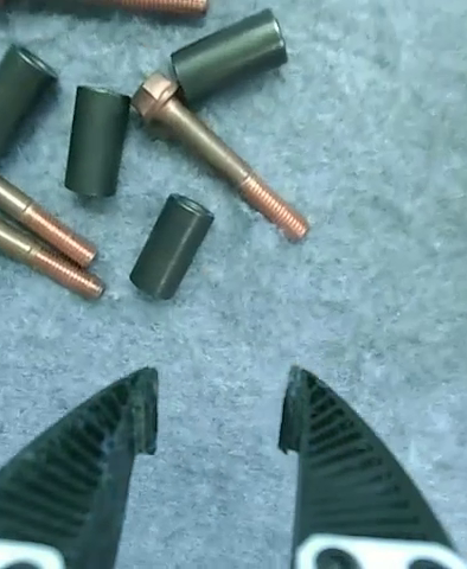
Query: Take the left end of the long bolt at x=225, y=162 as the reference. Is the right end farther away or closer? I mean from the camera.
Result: Farther away
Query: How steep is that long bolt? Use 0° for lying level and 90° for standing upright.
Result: 6 degrees
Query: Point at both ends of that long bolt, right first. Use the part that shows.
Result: x=304, y=235 and x=142, y=85
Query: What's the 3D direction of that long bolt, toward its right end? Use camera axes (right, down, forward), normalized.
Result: x=0.73, y=0.62, z=0.29
